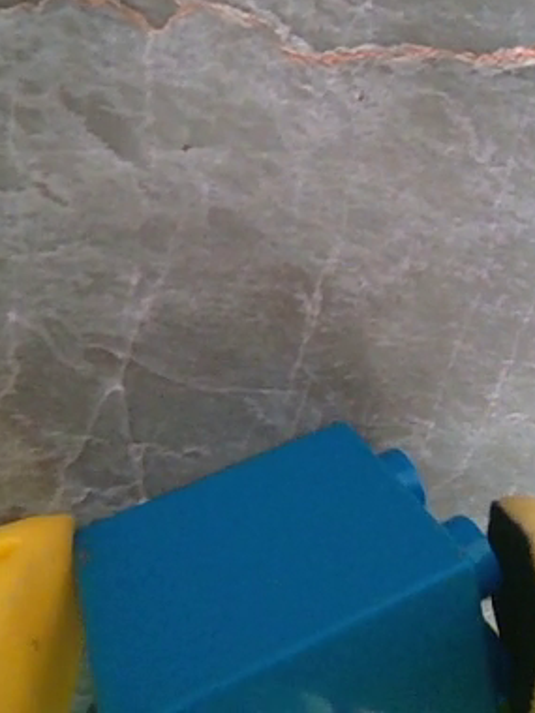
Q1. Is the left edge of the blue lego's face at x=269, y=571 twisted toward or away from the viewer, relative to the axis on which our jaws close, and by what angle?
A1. 7° away

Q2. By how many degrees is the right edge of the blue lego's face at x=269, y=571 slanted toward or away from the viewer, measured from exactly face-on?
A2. 13° toward

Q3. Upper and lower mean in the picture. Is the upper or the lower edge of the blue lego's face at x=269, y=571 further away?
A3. upper

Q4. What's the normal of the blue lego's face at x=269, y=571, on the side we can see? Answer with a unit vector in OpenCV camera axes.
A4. x=-0.16, y=-0.85, z=-0.50

